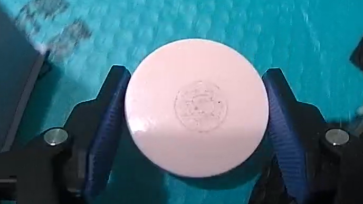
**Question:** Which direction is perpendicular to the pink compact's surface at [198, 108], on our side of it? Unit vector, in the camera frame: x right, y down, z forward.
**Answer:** (0.03, -0.22, -0.98)

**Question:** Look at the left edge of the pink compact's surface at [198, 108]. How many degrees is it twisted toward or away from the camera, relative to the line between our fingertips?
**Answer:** Toward the camera by 3 degrees

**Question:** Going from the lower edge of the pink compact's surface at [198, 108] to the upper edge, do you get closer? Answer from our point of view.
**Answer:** No

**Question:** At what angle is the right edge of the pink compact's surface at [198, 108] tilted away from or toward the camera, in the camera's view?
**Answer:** Away from the camera by 5 degrees

